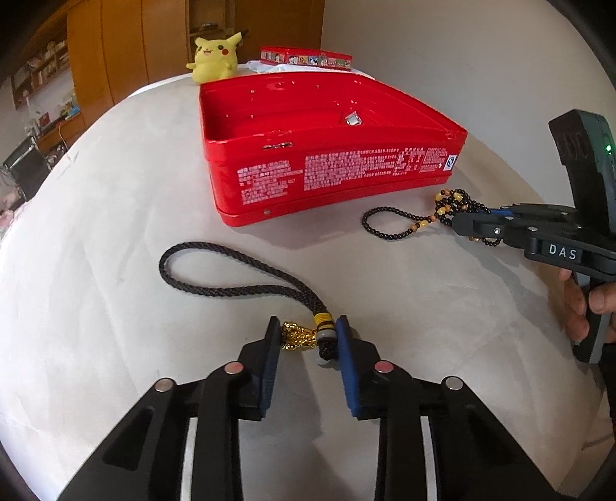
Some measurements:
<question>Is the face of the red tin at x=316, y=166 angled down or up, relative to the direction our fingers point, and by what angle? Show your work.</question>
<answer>Normal (right, down, forward): x=0.39, y=0.73, z=-0.56
Fingers: x=-0.01, y=-0.22, z=0.98
Result: 40° down</answer>
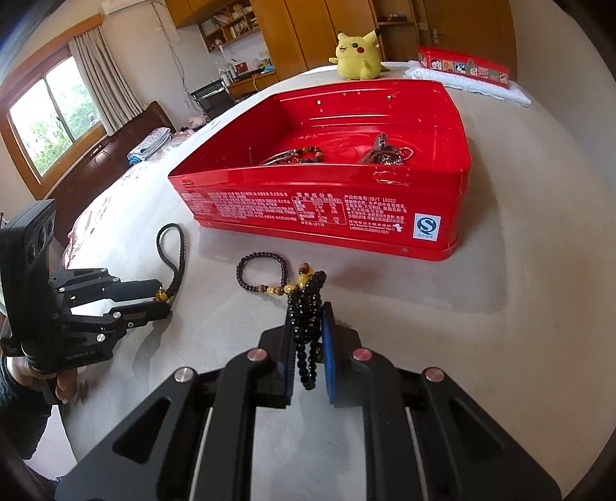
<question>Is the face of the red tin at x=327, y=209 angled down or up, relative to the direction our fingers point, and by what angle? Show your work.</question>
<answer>Normal (right, down, forward): x=-0.38, y=0.75, z=-0.54
Fingers: x=0.00, y=-0.25, z=0.97
Result: 40° down</answer>
